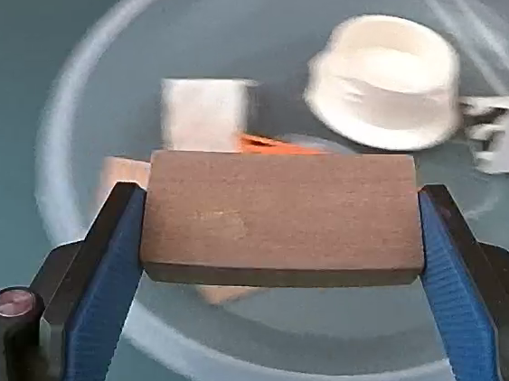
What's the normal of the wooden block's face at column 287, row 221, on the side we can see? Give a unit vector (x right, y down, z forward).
x=-0.03, y=-0.40, z=-0.91

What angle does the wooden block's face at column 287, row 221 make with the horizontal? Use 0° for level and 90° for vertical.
11°.

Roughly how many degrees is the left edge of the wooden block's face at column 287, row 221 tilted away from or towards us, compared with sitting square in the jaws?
0°.

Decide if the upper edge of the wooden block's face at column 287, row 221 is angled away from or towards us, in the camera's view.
Away.

